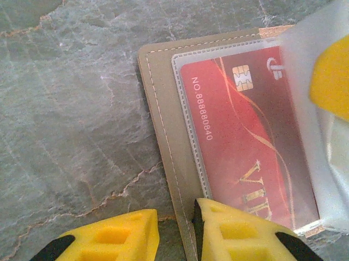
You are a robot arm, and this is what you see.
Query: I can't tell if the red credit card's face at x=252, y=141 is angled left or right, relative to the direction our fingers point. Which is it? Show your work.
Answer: Normal (right, down, forward): (0.18, 0.01, -0.98)
Fingers: (0.00, -0.43, 0.90)
Result: Right.
